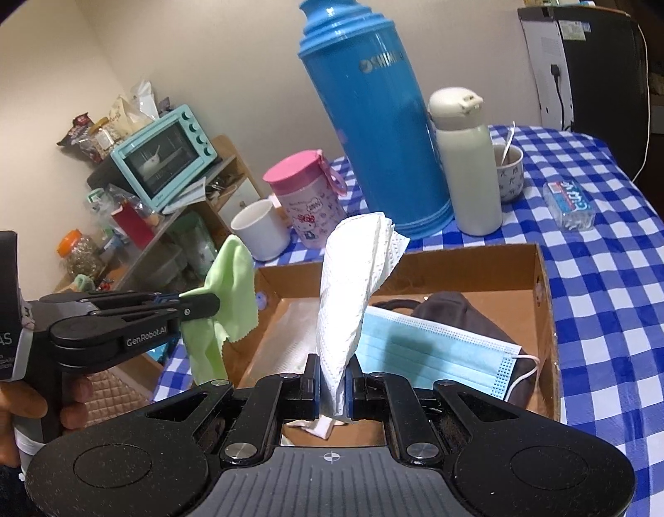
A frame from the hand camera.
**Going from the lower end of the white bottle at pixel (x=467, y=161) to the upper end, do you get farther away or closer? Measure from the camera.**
Closer

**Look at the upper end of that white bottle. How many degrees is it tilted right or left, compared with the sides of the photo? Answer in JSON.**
{"direction": "left", "degrees": 13}

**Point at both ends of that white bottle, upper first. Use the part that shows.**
(x=447, y=87) and (x=481, y=236)

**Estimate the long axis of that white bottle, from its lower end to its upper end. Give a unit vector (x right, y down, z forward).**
x=-0.41, y=-0.73, z=-0.55

